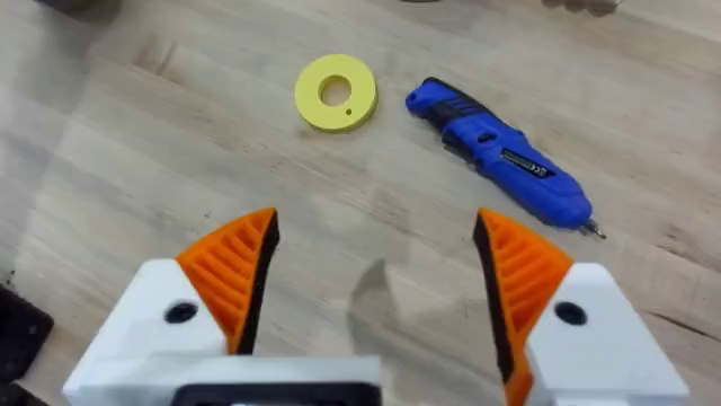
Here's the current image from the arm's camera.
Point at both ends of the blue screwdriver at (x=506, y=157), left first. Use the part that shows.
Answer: (x=418, y=83) and (x=603, y=240)
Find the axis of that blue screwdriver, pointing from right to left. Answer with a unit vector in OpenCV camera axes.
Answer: x=-0.68, y=-0.68, z=0.27
